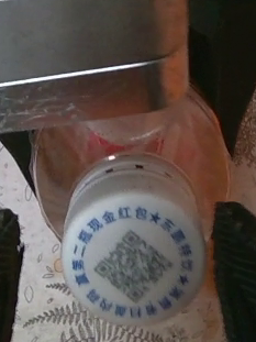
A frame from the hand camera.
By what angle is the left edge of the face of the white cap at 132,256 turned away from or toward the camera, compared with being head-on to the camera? toward by 1°
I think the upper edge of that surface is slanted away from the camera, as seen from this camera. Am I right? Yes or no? no
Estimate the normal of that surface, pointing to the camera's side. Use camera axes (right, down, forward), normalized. x=0.01, y=0.34, z=-0.94
